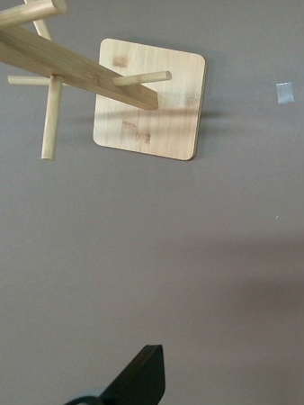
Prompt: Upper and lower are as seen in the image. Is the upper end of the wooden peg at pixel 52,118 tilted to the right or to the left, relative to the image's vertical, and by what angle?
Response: 6 deg right.

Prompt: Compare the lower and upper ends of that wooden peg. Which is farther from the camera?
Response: Upper.

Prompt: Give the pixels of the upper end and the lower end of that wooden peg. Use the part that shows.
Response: 56,75 and 47,160

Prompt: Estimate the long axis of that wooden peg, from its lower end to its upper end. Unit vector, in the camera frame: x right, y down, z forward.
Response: [0.07, -0.99, 0.15]

